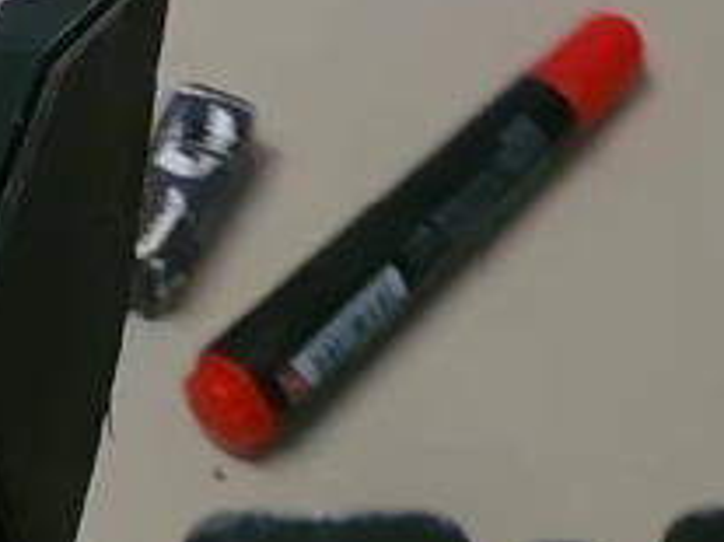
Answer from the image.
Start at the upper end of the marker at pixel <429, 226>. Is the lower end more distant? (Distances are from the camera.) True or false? false
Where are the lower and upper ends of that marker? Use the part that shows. <214, 442> and <631, 23>
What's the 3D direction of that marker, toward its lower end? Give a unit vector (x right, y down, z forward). (-0.63, 0.61, -0.47)
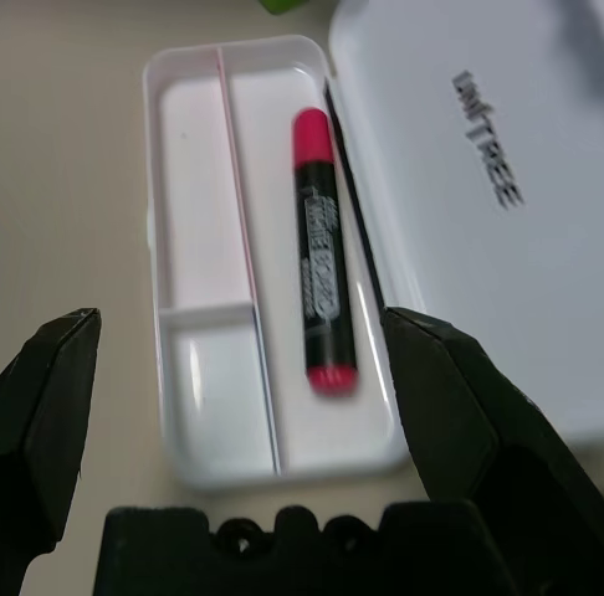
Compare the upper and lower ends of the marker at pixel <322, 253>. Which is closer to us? lower
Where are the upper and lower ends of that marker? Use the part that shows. <311, 108> and <332, 394>
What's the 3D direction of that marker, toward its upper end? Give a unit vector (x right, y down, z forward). (-0.05, -0.92, 0.39)
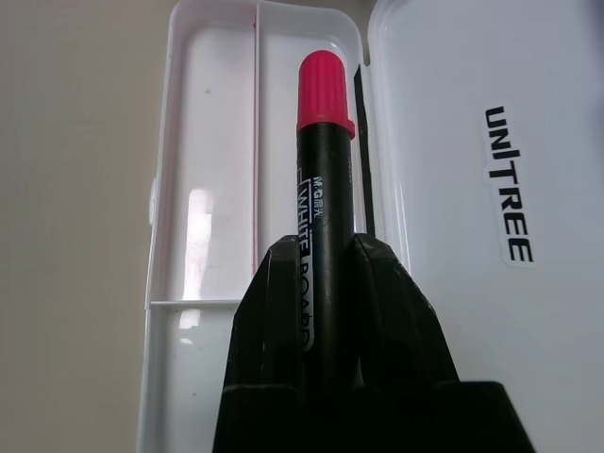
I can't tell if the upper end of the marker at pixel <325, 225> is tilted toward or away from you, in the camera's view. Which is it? away
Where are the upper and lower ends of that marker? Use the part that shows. <323, 51> and <327, 398>
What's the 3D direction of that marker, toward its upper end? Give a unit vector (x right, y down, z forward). (0.00, -0.97, 0.25)
